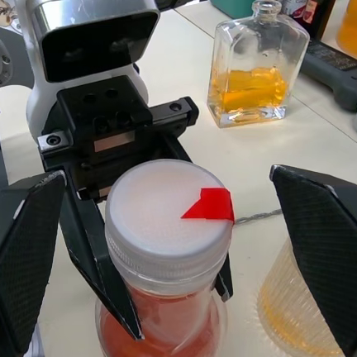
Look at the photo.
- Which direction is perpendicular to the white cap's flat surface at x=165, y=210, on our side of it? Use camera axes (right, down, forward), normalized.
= [0.07, -0.67, -0.74]
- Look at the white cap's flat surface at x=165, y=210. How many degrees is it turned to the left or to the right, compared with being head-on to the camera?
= 3° right.
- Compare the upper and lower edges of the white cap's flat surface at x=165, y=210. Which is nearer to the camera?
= Lower.
